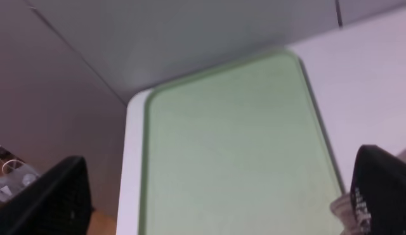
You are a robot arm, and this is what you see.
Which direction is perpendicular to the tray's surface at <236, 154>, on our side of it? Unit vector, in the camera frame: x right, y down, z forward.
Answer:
(-0.39, -0.49, -0.78)
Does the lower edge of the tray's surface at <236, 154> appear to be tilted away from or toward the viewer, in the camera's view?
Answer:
Toward the viewer.
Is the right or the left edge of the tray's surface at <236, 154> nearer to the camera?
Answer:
The right edge.
